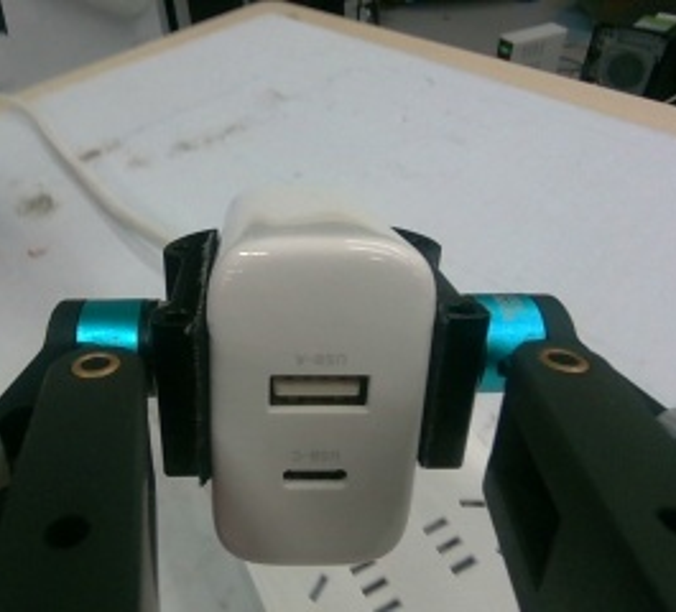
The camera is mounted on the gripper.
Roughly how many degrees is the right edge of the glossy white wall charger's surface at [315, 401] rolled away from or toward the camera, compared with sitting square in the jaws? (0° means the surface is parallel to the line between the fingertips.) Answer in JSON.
{"direction": "toward", "degrees": 2}
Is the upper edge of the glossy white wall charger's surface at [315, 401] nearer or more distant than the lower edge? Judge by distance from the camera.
Nearer
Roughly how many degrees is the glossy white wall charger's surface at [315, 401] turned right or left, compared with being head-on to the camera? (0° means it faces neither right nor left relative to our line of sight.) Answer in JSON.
{"direction": "right", "degrees": 5}
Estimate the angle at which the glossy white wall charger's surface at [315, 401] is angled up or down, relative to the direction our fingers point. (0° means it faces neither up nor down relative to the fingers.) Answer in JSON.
{"direction": "down", "degrees": 1}
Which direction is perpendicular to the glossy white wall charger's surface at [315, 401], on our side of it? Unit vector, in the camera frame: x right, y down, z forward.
(0.12, 0.32, -0.94)
